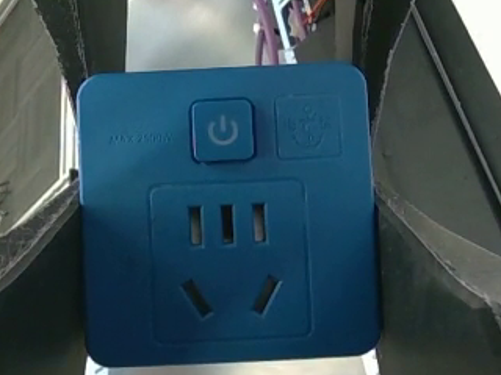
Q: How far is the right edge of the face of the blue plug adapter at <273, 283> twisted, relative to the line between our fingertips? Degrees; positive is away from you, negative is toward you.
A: 0
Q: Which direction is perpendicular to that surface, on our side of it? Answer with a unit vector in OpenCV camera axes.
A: [0.02, 0.06, -1.00]
